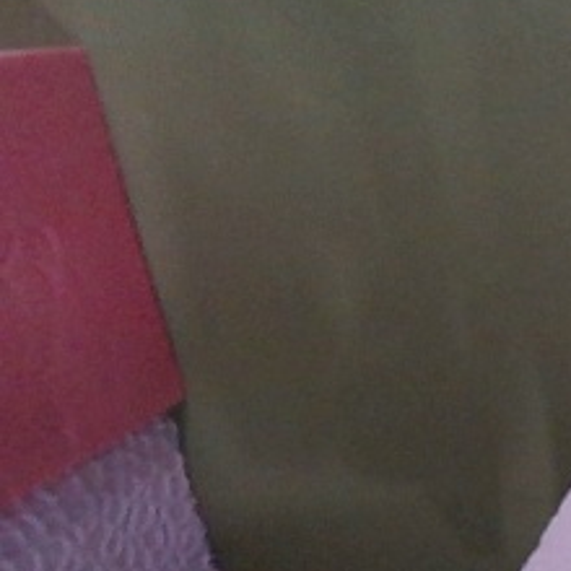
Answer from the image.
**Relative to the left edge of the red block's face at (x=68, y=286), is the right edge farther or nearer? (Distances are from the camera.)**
farther

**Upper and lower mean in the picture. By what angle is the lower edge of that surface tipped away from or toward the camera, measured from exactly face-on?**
toward by 4 deg

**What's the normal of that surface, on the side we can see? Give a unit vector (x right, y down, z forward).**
x=0.82, y=-0.05, z=-0.58

